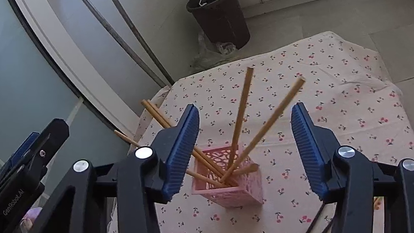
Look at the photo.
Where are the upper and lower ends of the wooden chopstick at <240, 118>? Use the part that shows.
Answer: <250, 67> and <229, 168>
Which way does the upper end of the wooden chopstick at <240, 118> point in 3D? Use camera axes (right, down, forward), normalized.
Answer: [0.13, -0.87, -0.48]
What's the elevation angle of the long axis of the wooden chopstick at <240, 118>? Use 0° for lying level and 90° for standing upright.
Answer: 49 degrees.
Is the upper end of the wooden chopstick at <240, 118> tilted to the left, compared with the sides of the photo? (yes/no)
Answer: No.
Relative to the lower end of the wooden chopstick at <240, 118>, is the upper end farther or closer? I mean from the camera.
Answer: Closer.
